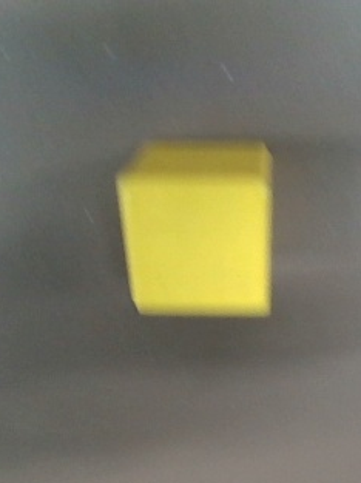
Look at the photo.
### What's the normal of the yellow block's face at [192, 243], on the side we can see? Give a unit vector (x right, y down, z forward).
[-0.17, 0.33, -0.93]

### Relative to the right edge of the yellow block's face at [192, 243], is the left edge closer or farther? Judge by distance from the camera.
Farther.

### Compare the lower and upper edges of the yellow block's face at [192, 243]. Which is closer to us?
The upper edge.

